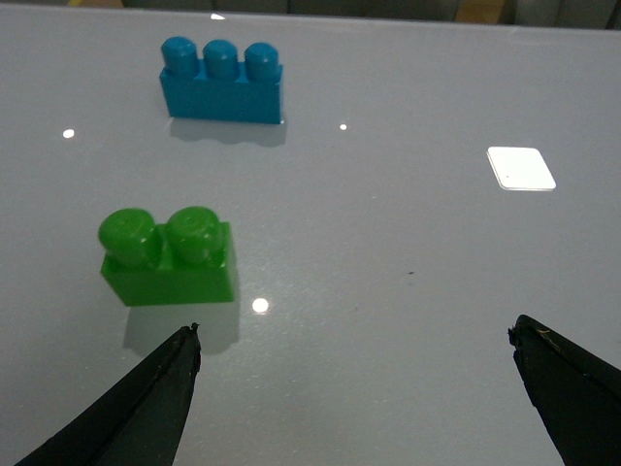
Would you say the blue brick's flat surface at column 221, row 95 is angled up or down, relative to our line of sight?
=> Down.
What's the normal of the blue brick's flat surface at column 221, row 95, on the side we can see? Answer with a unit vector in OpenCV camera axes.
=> (-0.01, 0.82, -0.58)
